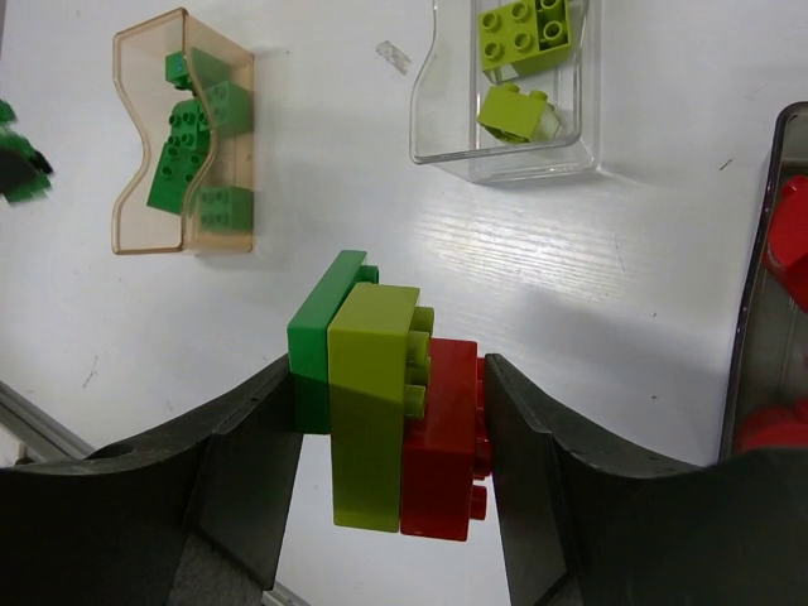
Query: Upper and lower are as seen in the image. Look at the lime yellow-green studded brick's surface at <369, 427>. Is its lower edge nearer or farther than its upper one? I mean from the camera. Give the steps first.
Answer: Normal (right, down, forward): (-0.15, 0.29, -0.94)
Result: farther
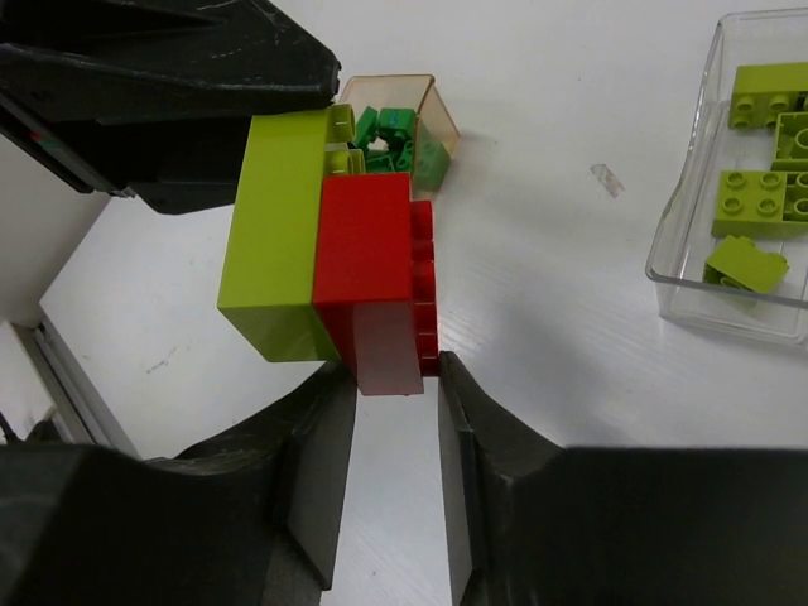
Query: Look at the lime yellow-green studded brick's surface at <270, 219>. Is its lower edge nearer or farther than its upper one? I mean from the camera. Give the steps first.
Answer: Normal (right, down, forward): (-0.14, -0.41, -0.90)
Result: nearer
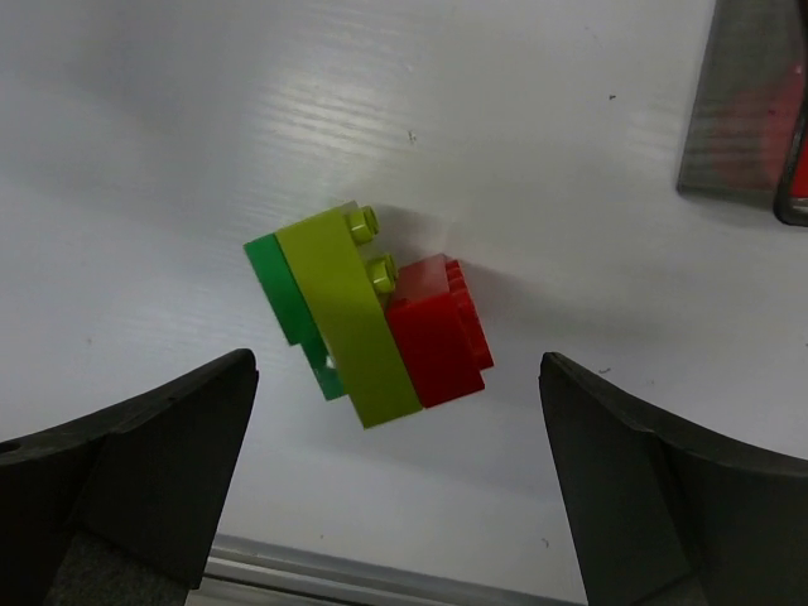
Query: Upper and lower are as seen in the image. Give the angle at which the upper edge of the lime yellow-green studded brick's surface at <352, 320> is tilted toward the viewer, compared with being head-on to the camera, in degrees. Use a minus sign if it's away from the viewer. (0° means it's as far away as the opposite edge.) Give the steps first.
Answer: Normal (right, down, forward): (-0.05, 0.21, -0.98)
Result: 14
